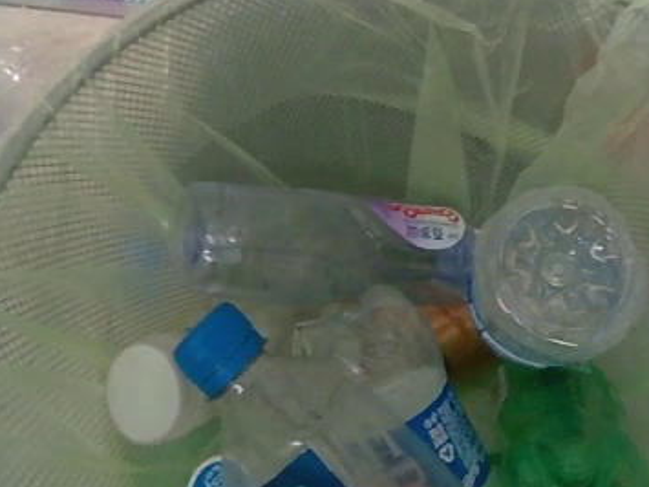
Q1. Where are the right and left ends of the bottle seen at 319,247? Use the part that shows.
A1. 470,251 and 169,242

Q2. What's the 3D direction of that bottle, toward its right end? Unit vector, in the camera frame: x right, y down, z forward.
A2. (0.88, 0.03, 0.48)

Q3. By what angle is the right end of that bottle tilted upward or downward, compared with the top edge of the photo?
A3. Downward by 2°.

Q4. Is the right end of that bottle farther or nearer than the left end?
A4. Farther.

